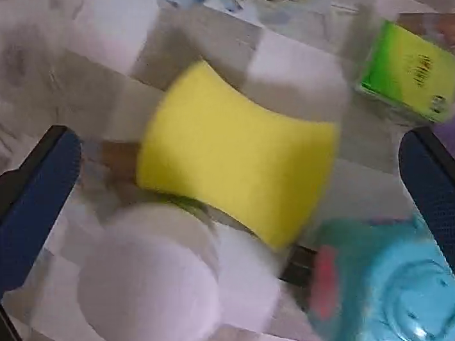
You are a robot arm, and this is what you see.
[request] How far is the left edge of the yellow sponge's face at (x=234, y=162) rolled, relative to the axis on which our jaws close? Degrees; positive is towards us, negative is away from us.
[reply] 6
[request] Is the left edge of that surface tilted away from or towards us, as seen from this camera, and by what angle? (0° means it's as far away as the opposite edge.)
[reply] 6° towards.
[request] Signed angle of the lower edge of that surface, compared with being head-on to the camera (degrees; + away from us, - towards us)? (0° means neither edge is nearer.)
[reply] 5
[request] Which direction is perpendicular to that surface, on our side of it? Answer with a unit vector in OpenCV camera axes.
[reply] (0.09, 0.11, -0.99)
